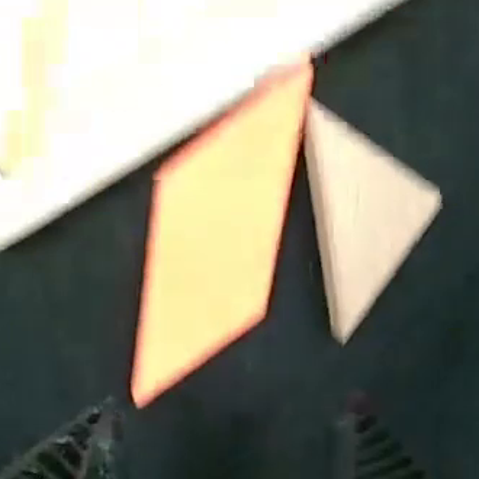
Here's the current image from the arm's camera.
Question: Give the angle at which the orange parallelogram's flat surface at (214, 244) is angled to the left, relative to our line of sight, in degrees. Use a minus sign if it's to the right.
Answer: -11

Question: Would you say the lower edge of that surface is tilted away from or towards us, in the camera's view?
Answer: away

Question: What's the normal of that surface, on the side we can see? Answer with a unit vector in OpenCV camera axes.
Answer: x=0.23, y=0.25, z=-0.94

